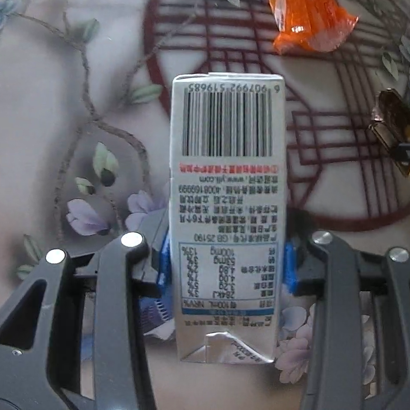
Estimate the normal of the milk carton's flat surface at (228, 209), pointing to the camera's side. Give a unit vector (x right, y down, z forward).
(-0.07, 0.24, -0.97)
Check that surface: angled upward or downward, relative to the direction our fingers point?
Up.
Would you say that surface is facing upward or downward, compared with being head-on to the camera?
Down.
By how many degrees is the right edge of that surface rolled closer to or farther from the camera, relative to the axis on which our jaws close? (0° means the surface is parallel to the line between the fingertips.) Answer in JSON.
{"direction": "none", "degrees": 0}
